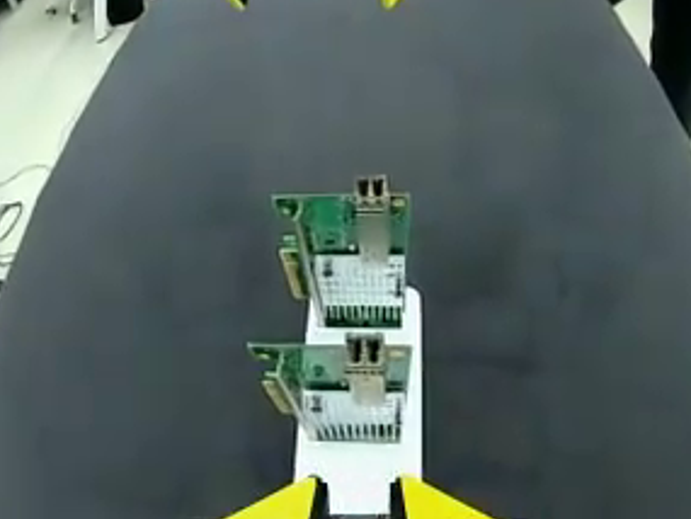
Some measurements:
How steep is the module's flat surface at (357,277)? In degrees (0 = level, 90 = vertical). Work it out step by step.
Normal (right, down, forward): (-0.12, 0.84, -0.53)
Up: (-0.10, -0.55, -0.83)
Result: 90°
